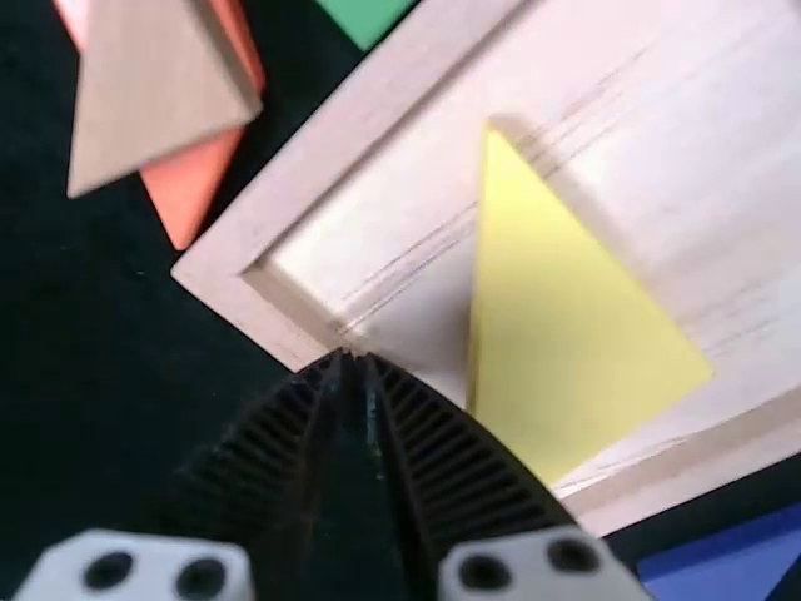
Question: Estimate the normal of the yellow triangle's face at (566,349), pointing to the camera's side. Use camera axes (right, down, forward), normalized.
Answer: [-0.02, 0.52, -0.86]

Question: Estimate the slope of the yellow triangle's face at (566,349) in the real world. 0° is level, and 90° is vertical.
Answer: 4 degrees.

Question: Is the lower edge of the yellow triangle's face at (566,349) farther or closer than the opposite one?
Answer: Farther.

